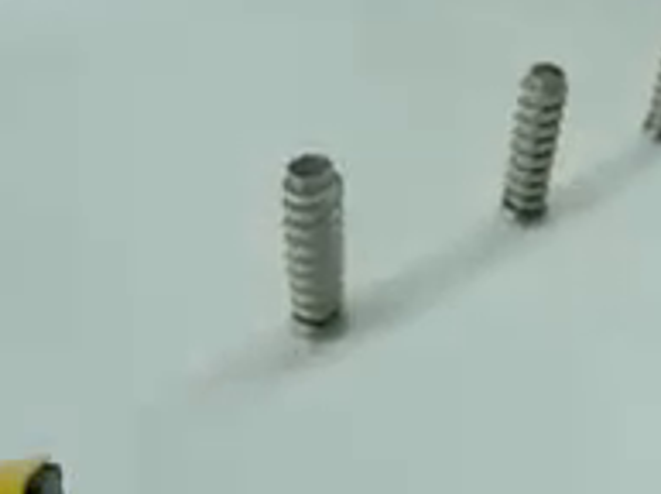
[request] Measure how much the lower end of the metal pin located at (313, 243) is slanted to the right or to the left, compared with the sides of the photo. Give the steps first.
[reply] Ends: lower (316, 331); upper (312, 155)
Result: To the right by 1 deg.
